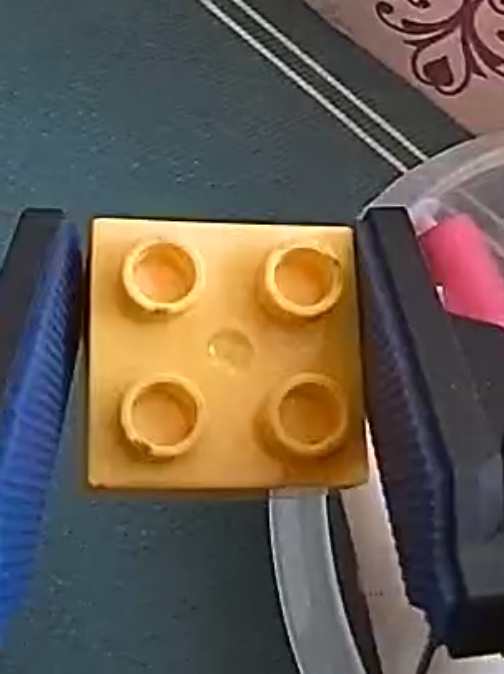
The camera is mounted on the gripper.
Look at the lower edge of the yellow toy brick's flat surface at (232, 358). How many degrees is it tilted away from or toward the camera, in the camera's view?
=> Toward by 6 deg.
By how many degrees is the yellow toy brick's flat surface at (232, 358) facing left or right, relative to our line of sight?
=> Right by 7 deg.
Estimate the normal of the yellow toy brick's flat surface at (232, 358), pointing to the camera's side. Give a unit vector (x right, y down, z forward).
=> x=0.14, y=-0.13, z=-0.98
